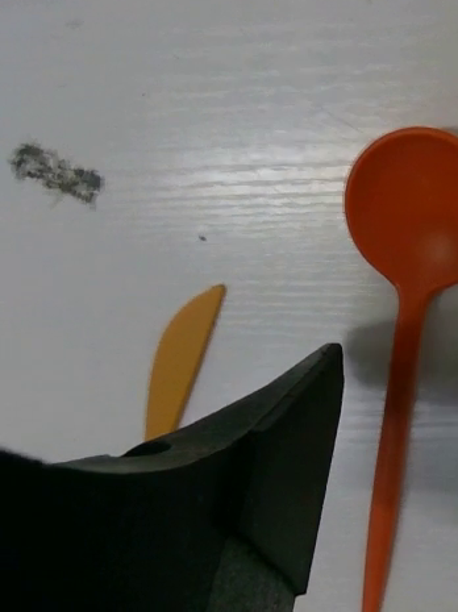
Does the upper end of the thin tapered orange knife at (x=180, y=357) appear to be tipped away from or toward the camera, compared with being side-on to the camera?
toward the camera
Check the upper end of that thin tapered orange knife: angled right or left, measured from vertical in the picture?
right
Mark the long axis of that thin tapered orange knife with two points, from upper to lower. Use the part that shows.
(x=207, y=280) and (x=152, y=440)
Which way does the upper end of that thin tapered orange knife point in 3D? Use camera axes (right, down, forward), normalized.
[0.29, -0.86, -0.43]
